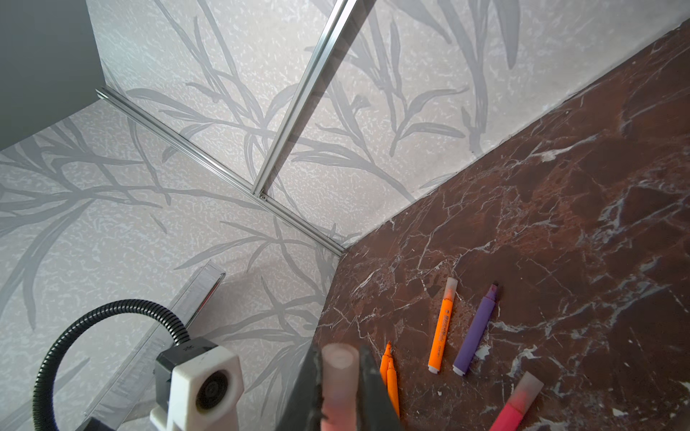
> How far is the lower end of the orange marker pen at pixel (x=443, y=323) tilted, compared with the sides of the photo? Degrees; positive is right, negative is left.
-12
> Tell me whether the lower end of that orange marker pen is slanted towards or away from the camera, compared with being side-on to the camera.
Towards the camera.
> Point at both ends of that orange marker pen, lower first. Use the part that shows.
(x=432, y=372) and (x=453, y=278)
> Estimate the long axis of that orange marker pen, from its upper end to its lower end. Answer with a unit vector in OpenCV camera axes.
(-0.40, 0.79, -0.46)
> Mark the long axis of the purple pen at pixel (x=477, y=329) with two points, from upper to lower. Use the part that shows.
(x=495, y=285) and (x=457, y=374)
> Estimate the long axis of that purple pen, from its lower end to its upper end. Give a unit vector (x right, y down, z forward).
(0.51, -0.84, 0.20)
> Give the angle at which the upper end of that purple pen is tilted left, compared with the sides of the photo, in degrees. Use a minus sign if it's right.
-23
